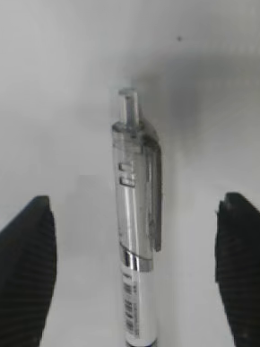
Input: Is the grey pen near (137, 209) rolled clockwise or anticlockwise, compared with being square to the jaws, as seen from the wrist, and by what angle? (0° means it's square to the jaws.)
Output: 2 degrees anticlockwise.
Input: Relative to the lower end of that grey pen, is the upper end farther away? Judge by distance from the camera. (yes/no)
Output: No.
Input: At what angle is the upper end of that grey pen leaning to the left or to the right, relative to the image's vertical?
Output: 2 degrees to the left.
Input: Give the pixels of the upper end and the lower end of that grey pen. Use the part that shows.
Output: (133, 88) and (142, 346)
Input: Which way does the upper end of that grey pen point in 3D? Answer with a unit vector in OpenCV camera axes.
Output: (-0.04, -0.92, -0.39)
